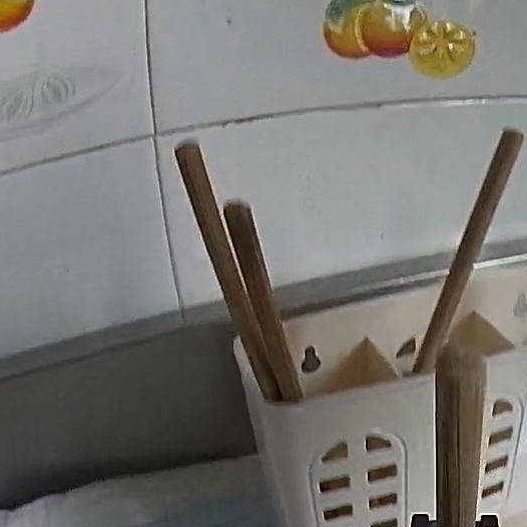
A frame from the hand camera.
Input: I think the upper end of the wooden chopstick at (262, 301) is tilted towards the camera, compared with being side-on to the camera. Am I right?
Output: Yes
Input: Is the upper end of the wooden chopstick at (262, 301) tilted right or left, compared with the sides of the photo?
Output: Left
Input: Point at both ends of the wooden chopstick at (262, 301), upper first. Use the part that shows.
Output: (234, 199) and (293, 402)
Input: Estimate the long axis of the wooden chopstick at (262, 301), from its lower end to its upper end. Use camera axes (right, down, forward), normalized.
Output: x=-0.18, y=-0.66, z=-0.73
